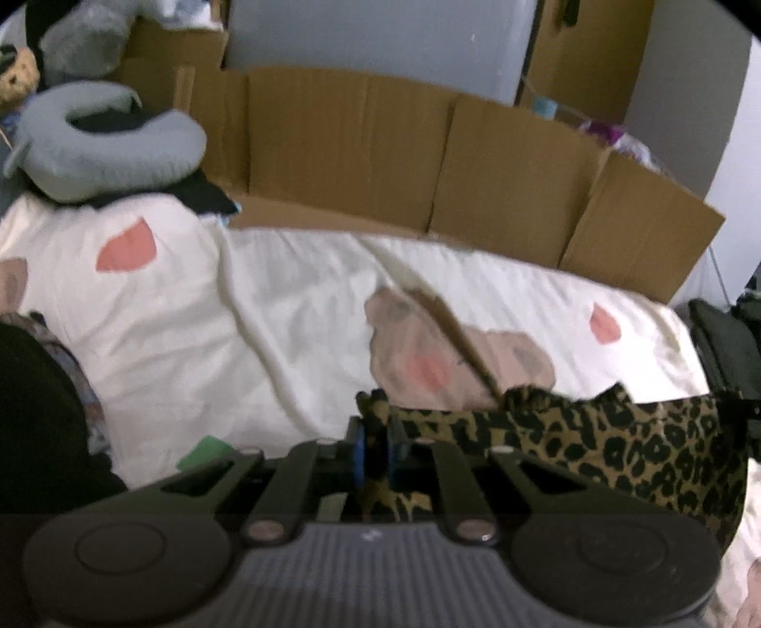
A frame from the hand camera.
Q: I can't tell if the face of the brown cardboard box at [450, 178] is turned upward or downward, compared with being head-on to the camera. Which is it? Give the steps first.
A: Normal (right, down, forward): x=-0.19, y=0.56, z=-0.81
Result: down
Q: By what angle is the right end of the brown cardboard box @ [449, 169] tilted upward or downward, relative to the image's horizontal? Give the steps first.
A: Ends: right [705, 274]; left [173, 139]
Result: 14° down
